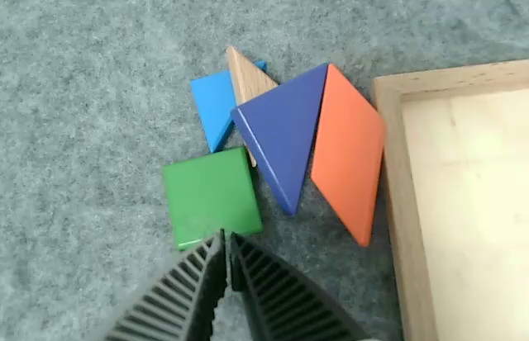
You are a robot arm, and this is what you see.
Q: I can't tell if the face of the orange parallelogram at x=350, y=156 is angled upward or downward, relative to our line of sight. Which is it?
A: Up
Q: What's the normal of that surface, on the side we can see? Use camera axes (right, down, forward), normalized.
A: x=-0.09, y=-0.28, z=-0.96
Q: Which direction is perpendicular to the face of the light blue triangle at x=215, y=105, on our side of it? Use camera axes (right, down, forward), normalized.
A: x=-0.10, y=-0.24, z=-0.97
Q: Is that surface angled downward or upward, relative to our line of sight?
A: Up
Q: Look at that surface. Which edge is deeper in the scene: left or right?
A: Left
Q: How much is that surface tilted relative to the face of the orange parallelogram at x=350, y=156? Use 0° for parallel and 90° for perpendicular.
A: 2 deg
